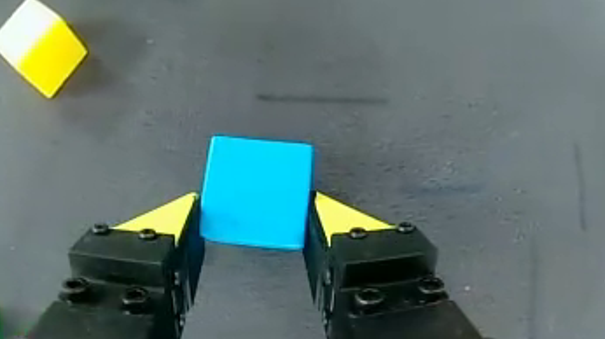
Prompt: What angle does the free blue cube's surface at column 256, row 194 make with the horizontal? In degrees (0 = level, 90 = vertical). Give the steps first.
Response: Normal (right, down, forward): [0.08, -0.20, -0.98]
Up: [0.03, -0.22, -0.98]
Result: 3 degrees.

